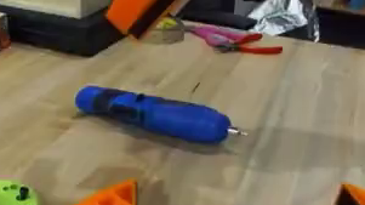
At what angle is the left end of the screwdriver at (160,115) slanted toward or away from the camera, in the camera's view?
21° away
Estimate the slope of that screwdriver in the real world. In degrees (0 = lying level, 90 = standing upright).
1°
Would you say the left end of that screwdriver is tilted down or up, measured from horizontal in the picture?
Up
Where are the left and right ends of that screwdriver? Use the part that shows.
(76,94) and (245,135)
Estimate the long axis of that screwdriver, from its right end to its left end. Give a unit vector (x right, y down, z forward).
[-0.93, -0.21, 0.30]
